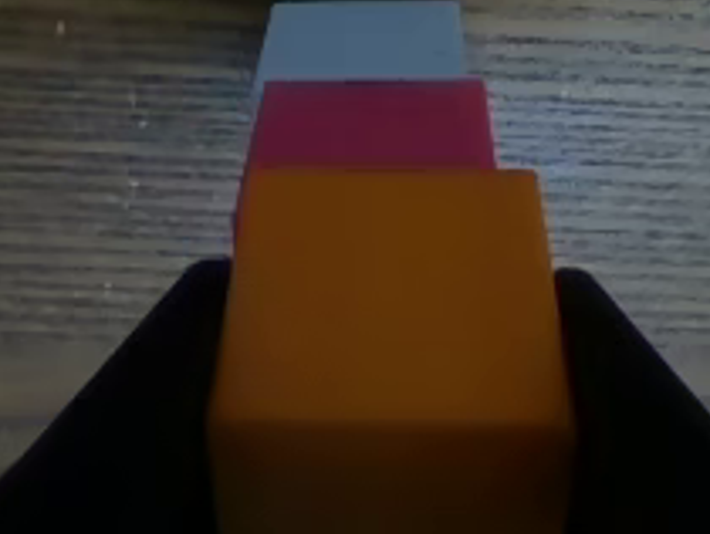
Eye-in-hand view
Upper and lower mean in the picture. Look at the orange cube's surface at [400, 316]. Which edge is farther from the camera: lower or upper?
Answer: Upper.
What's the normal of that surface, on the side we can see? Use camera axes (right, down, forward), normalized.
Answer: [-0.02, -0.56, -0.83]
